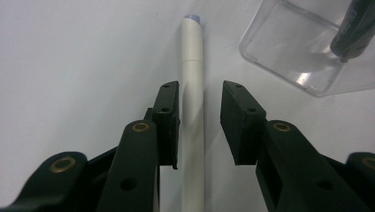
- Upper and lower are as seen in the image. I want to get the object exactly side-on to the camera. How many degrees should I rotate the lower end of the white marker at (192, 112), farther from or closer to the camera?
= Turn it 3 deg farther from the camera.
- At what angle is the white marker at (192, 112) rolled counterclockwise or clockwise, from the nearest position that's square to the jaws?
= 0 deg.
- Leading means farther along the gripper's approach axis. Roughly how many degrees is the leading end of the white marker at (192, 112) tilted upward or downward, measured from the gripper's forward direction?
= 68 deg up.
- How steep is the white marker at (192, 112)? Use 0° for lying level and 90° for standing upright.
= 2 deg.
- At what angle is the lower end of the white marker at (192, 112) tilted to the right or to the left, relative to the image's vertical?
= 0 deg.
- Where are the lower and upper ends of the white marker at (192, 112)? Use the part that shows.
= (193, 211) and (192, 15)
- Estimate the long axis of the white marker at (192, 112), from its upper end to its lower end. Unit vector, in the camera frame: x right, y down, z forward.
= [0.00, 1.00, -0.07]
